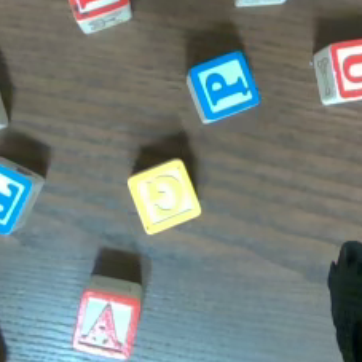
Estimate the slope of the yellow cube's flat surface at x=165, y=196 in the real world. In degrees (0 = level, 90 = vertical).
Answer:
2 degrees
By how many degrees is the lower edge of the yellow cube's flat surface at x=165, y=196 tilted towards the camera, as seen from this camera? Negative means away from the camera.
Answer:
-7
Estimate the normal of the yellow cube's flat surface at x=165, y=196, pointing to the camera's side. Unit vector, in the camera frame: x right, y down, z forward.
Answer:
(0.05, 0.10, -0.99)
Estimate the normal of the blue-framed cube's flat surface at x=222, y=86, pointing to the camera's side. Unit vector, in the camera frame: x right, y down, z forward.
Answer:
(0.03, 0.07, -1.00)
